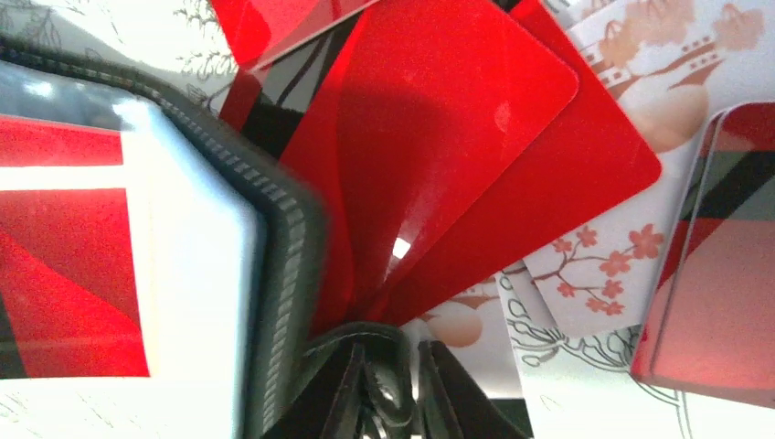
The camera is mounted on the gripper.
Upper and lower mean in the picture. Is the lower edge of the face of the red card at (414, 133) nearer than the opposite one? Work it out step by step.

Normal (right, down, forward): x=-0.33, y=0.36, z=-0.87
Result: no

